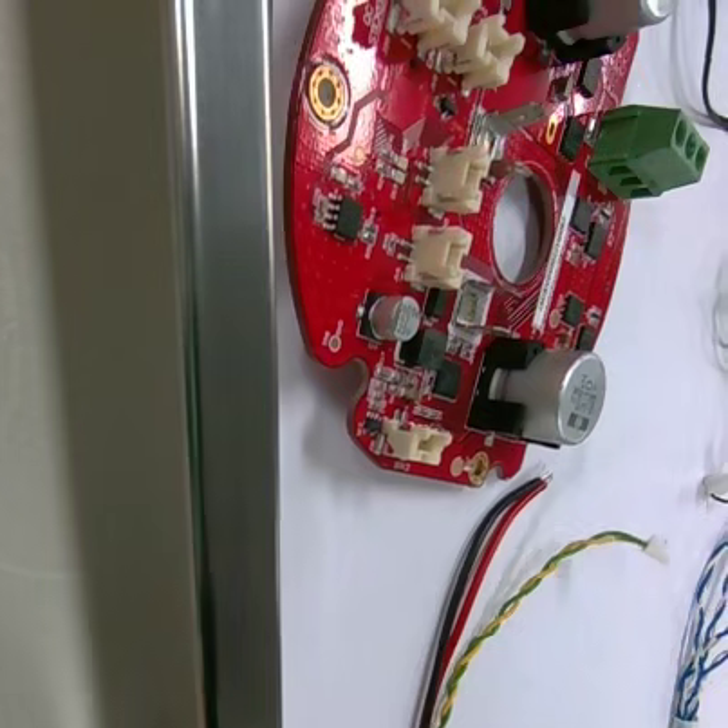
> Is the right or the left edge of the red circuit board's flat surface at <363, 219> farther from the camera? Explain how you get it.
Normal (right, down, forward): (0.67, 0.03, -0.74)
Result: The right edge
